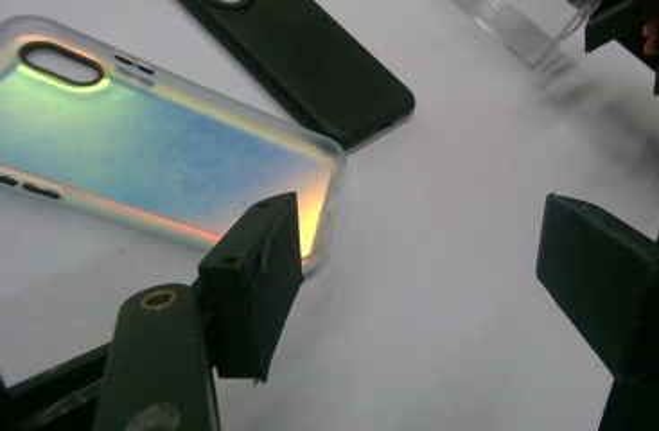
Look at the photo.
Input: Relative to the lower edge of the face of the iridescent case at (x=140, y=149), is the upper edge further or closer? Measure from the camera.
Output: Further
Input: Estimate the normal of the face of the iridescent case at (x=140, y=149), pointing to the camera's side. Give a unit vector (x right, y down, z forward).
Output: [0.28, -0.51, -0.81]
